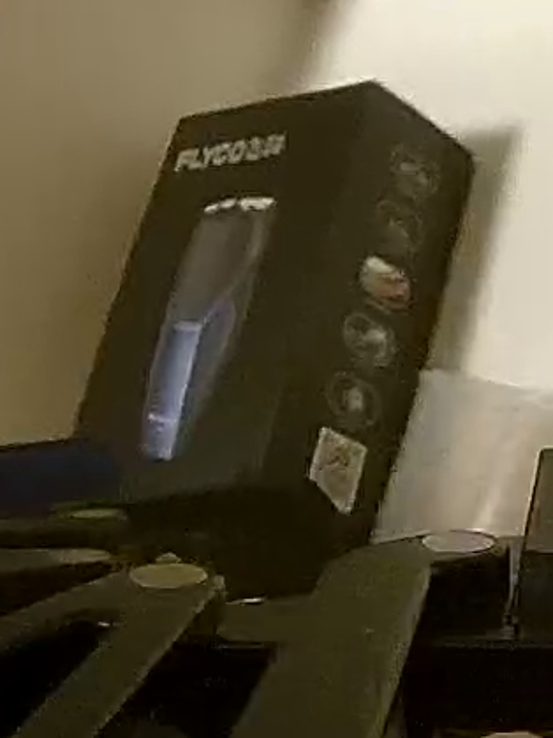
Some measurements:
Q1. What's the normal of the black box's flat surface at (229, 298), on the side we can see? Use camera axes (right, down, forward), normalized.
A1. x=-0.67, y=-0.37, z=-0.64

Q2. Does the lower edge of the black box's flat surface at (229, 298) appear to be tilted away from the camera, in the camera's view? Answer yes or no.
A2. No.

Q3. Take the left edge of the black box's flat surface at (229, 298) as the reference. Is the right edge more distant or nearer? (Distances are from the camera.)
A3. Nearer.

